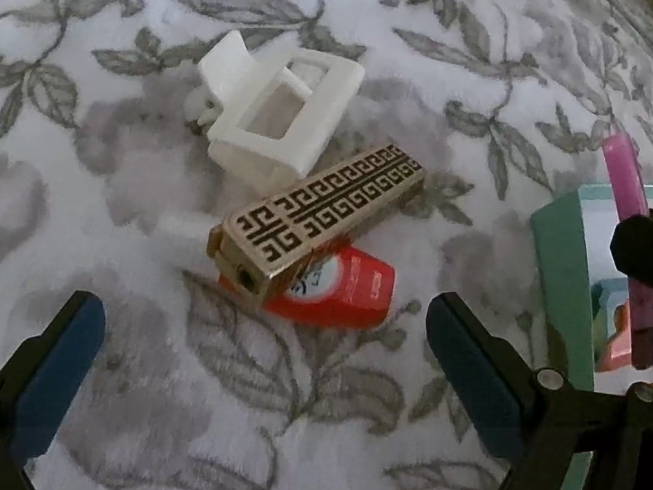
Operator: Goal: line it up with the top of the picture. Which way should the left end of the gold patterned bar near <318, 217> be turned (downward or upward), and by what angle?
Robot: Turn it 33° upward
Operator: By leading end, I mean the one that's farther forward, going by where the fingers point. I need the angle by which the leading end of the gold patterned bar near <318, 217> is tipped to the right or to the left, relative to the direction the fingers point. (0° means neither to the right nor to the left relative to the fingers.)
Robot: 48° to the right
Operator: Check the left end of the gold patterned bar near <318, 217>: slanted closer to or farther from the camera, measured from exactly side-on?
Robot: Closer to the camera
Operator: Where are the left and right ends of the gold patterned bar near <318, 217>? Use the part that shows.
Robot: <221, 277> and <413, 154>
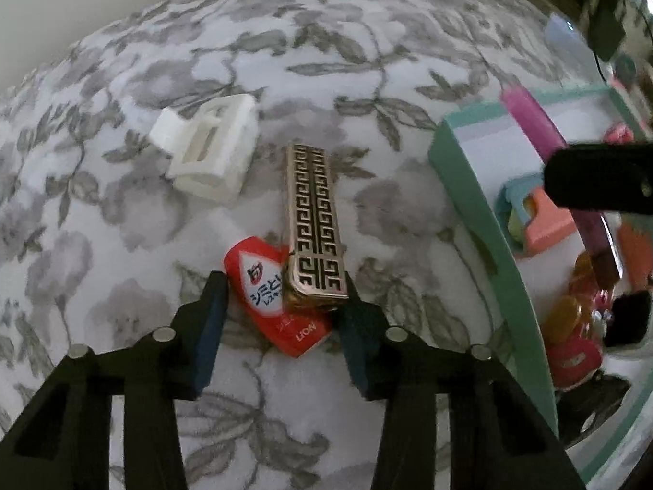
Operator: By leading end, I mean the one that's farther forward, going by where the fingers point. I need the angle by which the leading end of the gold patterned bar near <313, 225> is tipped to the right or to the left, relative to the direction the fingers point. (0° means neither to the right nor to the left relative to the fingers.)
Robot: 0°
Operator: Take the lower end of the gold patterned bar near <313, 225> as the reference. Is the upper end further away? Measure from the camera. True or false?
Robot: True
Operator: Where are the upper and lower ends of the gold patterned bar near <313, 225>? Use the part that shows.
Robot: <304, 142> and <320, 309>
